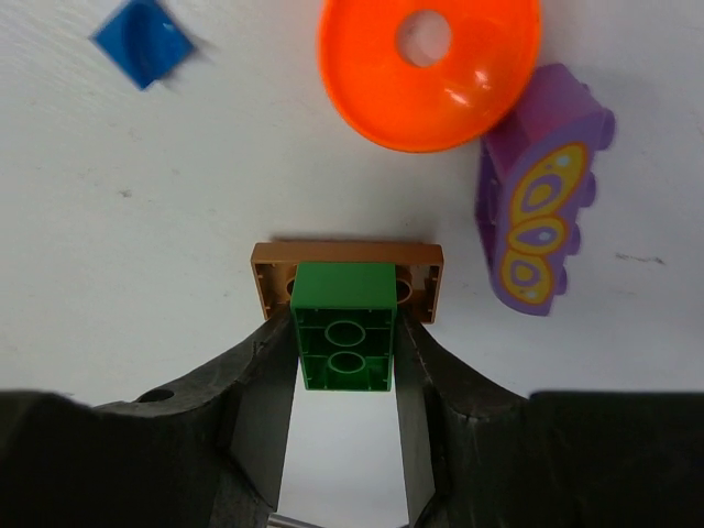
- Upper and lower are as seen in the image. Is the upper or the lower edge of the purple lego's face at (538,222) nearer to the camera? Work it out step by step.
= Normal (right, down, forward): (-0.05, 0.67, -0.74)
Result: The upper edge
